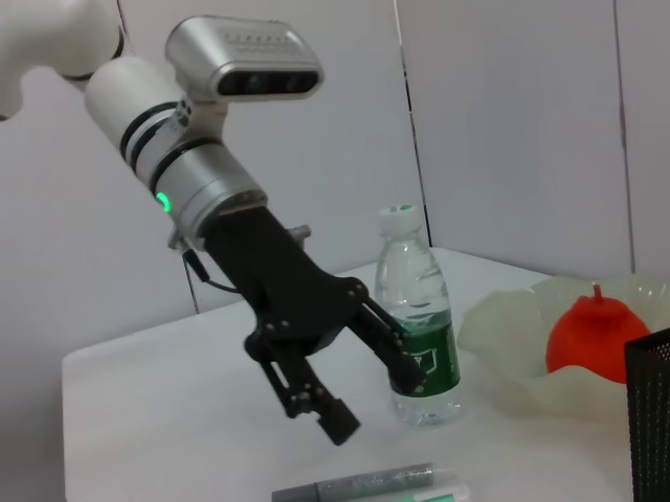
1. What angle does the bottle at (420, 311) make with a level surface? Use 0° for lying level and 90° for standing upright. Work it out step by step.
Ends: lower (451, 421); upper (392, 207)
Axis, upper to lower (right, down, forward): (0.27, 0.96, 0.09)
Up: (-0.18, -0.96, -0.23)
Result: 80°
